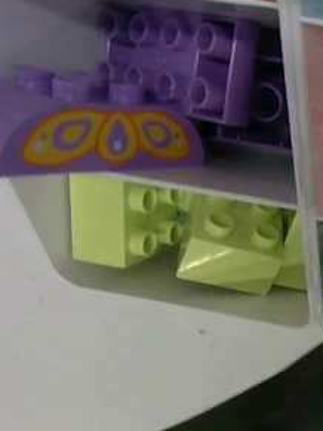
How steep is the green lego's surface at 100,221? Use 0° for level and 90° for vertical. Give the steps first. Normal (right, down, forward): x=-0.51, y=0.23, z=-0.83
Up: x=-0.54, y=0.20, z=-0.82
Result: 3 degrees
